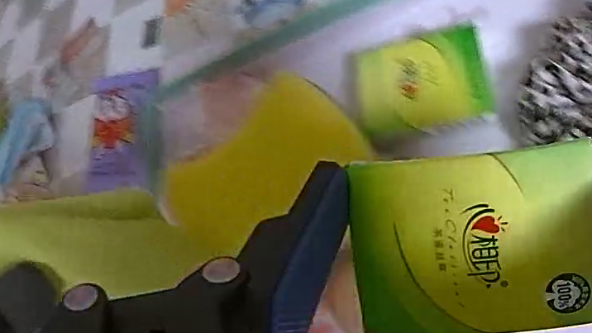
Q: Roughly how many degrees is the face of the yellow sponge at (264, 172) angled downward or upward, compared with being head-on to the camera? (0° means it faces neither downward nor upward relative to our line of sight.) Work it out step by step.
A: Normal (right, down, forward): (-0.39, -0.10, -0.92)
Result: 6° upward
